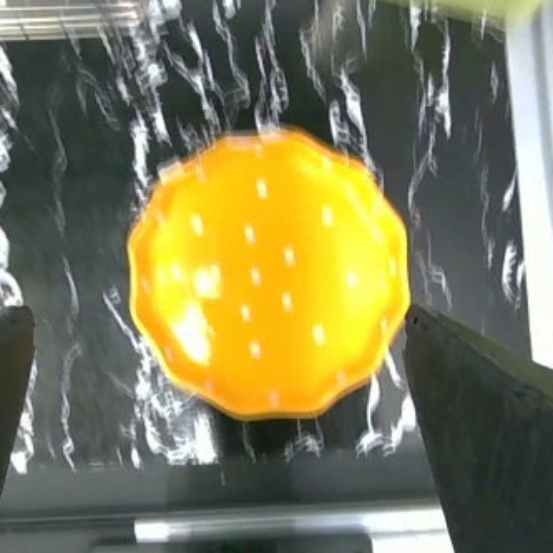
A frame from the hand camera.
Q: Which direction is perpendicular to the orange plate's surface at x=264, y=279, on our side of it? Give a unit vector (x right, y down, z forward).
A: [0.09, 0.01, -1.00]
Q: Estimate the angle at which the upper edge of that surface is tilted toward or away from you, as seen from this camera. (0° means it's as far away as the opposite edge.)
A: Toward by 1°.
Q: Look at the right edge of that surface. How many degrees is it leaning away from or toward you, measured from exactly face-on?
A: Away by 4°.
